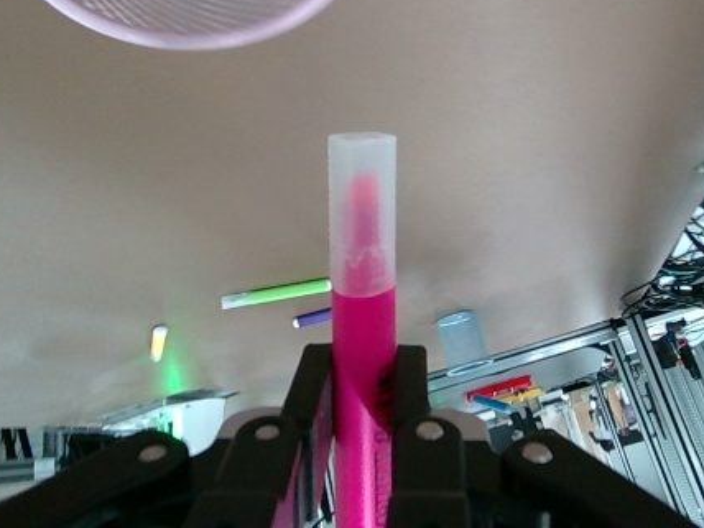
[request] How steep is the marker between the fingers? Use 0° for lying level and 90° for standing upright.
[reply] 57 degrees
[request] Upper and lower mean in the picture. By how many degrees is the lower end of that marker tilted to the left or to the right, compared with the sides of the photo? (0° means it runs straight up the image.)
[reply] Left by 1 degree
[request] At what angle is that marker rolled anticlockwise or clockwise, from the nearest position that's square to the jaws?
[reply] Clockwise by 2 degrees
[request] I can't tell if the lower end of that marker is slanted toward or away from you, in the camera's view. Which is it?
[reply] Away
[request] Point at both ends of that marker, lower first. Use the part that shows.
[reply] x=359, y=527 and x=366, y=133
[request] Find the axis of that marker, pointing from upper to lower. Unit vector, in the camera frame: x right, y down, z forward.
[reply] (-0.01, 0.98, 0.22)
